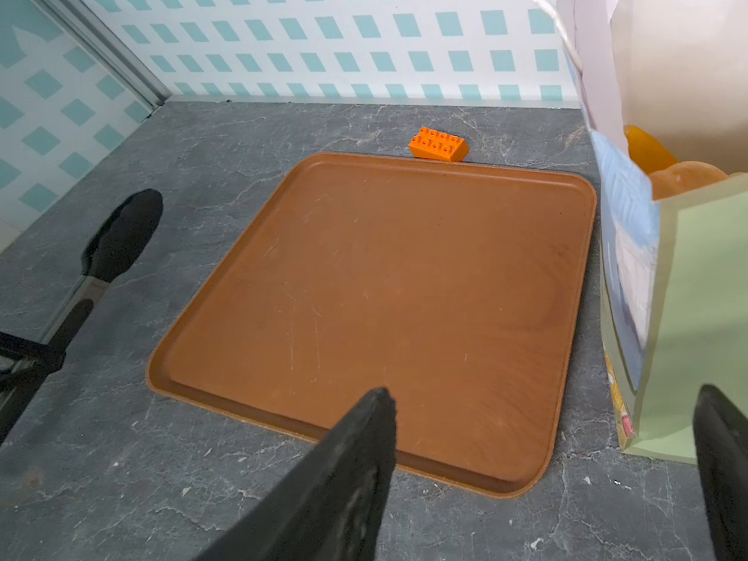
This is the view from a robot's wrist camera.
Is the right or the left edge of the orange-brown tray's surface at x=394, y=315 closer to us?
right
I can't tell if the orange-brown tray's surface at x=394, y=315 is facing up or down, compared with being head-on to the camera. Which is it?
up
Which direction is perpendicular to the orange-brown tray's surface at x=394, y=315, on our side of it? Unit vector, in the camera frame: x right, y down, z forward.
[-0.45, -0.47, -0.76]
